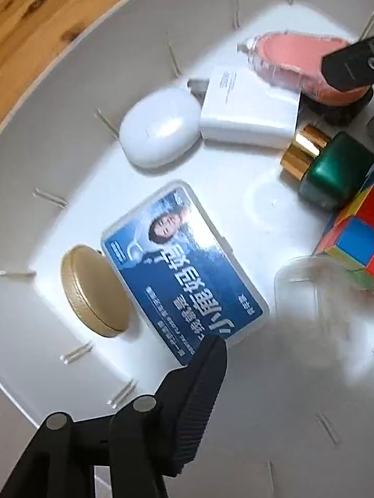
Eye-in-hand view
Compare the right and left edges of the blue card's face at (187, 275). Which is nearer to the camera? Right
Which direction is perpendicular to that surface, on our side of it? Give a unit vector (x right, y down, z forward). [-0.18, -0.06, -0.98]
